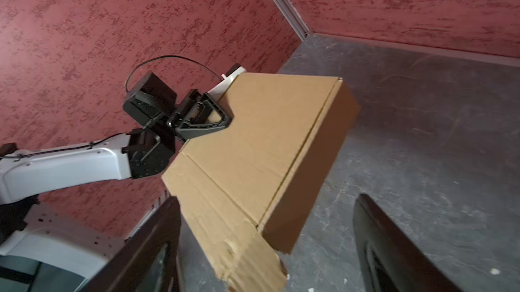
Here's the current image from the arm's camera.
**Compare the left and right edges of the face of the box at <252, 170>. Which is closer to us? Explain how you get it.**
Normal (right, down, forward): [-0.60, -0.53, -0.60]
Result: Right.

